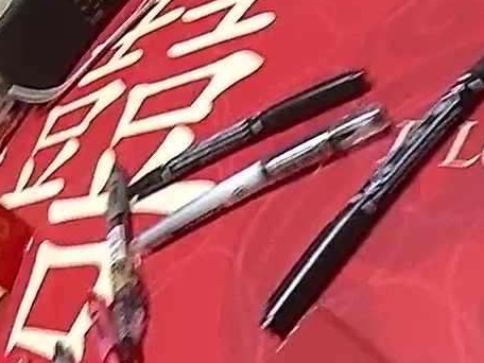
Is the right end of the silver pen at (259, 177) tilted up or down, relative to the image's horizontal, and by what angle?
28 degrees up.
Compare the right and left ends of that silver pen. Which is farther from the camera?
Left.
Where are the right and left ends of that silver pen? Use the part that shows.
(387, 114) and (136, 248)
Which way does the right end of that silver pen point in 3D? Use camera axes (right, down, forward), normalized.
[0.76, -0.39, -0.52]
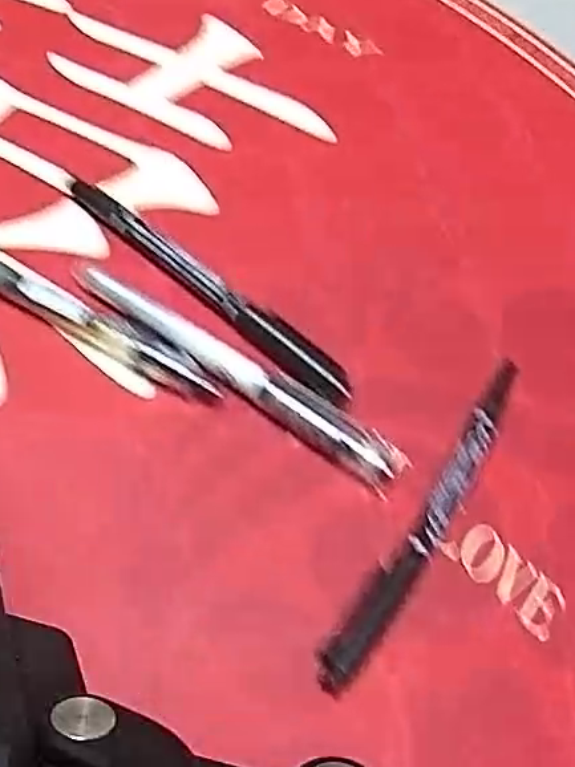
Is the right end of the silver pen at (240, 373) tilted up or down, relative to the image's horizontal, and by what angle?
33 degrees down.
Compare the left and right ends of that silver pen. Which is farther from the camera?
Left.
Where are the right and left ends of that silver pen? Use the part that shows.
(396, 478) and (80, 272)
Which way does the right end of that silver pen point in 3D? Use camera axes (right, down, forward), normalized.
[0.84, 0.53, -0.13]
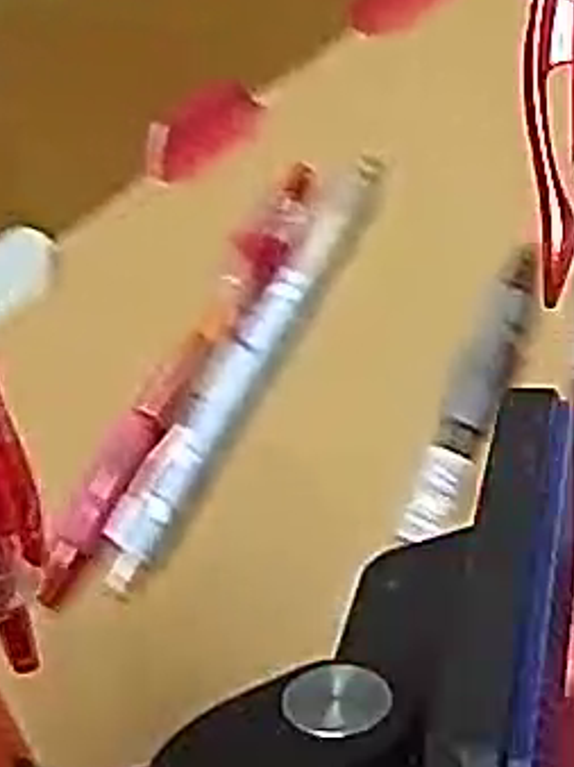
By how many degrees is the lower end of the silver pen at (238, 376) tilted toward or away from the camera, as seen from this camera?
16 degrees toward.
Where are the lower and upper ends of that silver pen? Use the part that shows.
(103, 590) and (376, 163)
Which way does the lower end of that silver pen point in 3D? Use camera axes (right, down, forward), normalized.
[-0.51, 0.81, -0.29]
